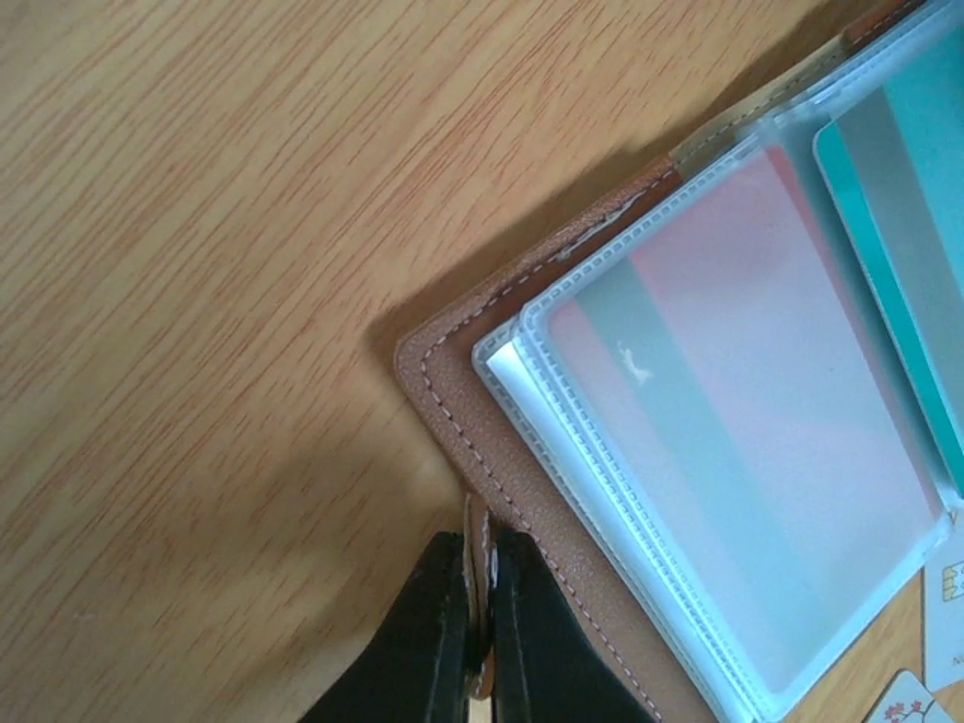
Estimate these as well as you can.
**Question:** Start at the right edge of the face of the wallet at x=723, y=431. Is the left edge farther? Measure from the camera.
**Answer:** Nope

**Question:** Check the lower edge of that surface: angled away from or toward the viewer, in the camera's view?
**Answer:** Away

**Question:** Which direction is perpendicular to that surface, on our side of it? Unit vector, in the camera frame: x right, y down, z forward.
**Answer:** x=0.33, y=0.10, z=-0.94

